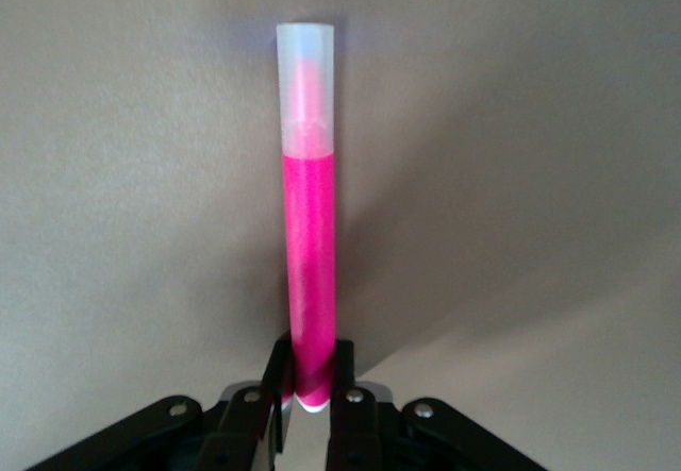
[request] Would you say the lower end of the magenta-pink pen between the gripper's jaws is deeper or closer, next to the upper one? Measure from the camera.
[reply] Deeper.
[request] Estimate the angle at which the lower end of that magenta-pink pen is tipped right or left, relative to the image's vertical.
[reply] Right by 1 degree.
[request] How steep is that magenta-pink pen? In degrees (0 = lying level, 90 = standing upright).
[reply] 0 degrees.
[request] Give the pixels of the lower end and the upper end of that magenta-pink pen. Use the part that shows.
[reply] column 314, row 412 and column 306, row 23
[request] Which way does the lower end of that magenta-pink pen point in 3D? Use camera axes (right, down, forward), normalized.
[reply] (-0.01, 0.92, 0.40)
